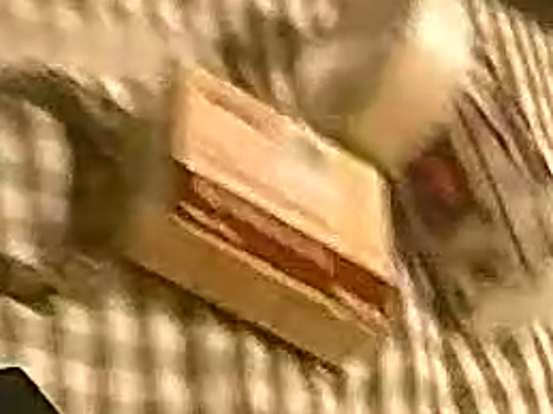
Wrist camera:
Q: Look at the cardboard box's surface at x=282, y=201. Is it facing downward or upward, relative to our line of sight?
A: up
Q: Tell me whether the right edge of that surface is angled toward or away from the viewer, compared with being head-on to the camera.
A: away
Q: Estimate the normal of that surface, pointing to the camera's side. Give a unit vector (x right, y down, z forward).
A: x=0.67, y=-0.46, z=-0.59
